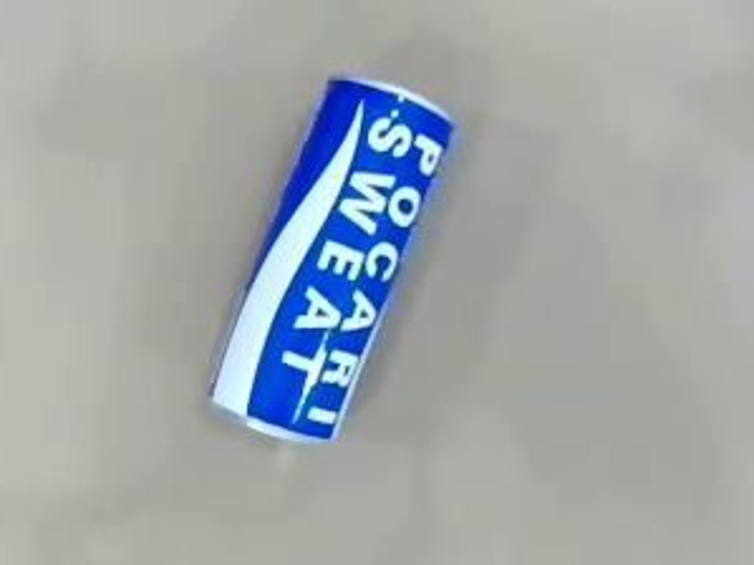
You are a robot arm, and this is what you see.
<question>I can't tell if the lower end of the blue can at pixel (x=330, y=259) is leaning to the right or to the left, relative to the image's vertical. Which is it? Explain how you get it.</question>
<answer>Ends: lower (x=269, y=433); upper (x=397, y=87)
Result: to the left</answer>
